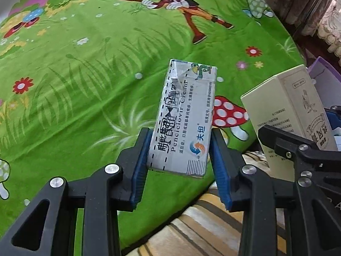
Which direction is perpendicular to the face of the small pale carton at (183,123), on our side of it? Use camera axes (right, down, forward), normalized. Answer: (-0.02, -0.25, -0.97)
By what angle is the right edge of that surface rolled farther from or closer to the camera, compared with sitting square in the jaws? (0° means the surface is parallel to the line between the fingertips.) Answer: 0°
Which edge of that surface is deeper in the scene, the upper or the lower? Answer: The upper edge
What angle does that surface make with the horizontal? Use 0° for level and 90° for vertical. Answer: 10°
